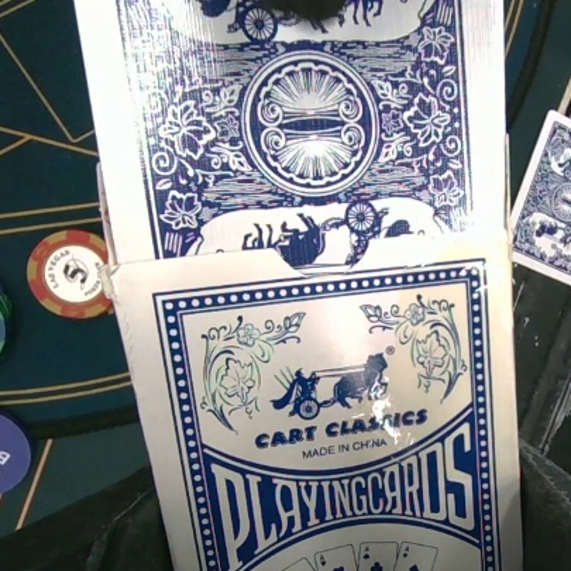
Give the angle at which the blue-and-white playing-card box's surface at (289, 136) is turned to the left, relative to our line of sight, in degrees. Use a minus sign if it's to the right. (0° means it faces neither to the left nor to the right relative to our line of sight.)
-4
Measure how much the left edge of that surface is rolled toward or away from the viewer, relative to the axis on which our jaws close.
toward by 12°
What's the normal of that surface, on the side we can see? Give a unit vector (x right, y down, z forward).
(0.05, 0.05, -1.00)
